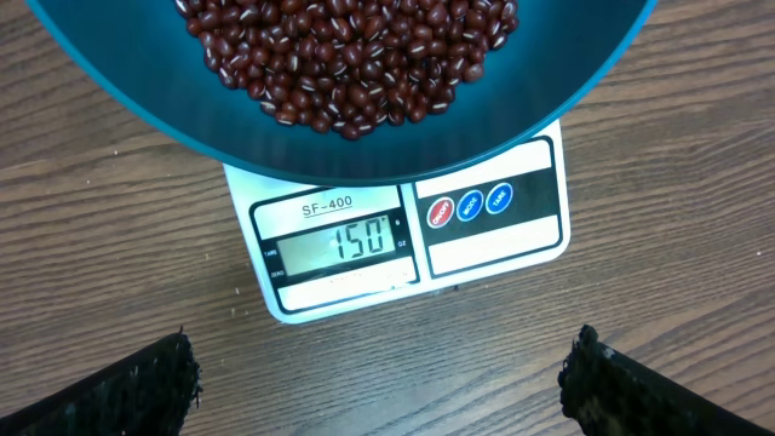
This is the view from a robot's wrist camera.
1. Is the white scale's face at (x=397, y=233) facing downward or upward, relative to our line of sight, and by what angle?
down by 15 degrees
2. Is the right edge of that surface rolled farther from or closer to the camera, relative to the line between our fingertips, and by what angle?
farther by 6 degrees
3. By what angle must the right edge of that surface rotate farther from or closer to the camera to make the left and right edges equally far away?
turn it closer to the camera by 7 degrees
